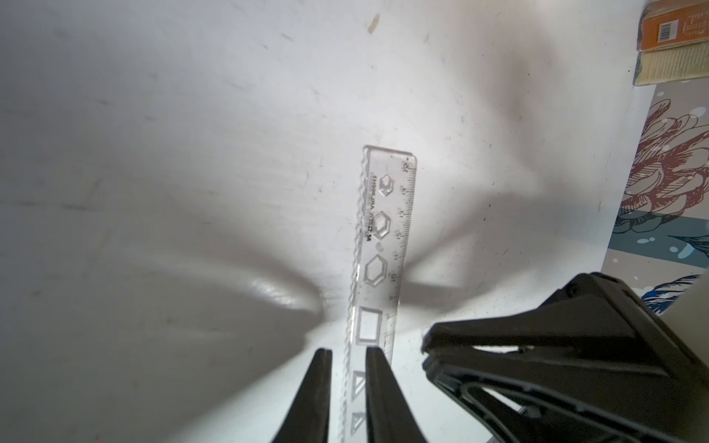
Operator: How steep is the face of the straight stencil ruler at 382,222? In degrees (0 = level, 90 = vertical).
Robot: 2°
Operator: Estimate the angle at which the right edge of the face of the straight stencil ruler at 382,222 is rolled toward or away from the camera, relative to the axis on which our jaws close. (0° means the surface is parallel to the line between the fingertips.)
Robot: 34° away
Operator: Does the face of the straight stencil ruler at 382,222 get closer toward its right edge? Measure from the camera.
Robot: no
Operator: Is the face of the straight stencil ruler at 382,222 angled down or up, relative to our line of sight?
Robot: down
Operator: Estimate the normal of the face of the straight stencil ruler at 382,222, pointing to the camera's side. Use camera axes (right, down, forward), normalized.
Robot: [0.57, 0.27, -0.78]
